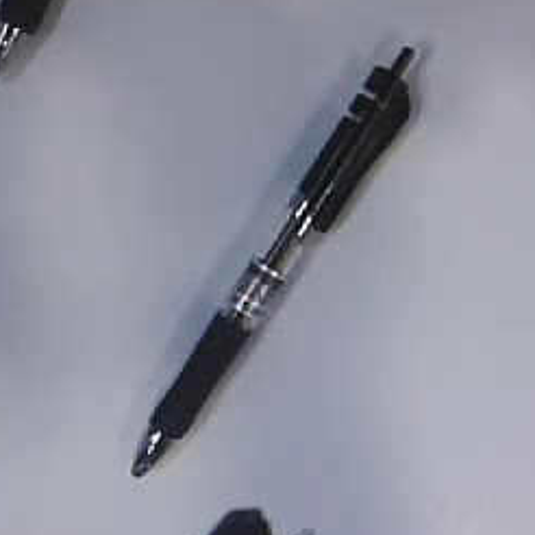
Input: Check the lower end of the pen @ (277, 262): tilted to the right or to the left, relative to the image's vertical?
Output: To the left.
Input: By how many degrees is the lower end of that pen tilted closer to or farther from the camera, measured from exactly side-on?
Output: 6 degrees farther from the camera.
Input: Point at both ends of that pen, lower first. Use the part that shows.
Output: (133, 475) and (416, 53)
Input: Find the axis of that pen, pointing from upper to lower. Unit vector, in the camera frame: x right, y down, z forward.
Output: x=-0.55, y=0.83, z=0.11
